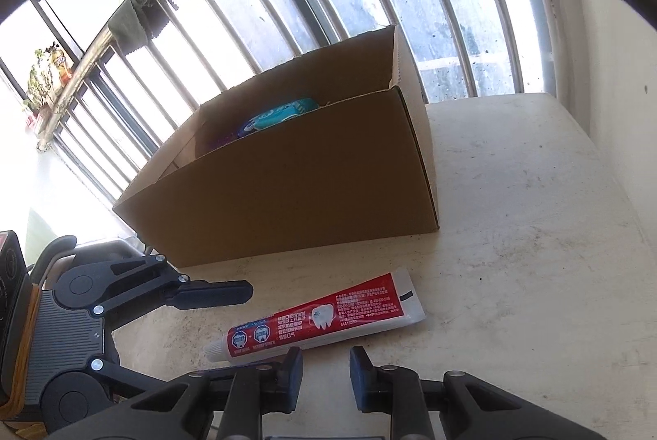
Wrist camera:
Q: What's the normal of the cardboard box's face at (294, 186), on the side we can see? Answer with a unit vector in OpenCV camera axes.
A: (-0.16, 0.71, -0.69)
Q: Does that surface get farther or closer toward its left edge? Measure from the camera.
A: Farther.
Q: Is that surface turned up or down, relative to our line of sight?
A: Down.
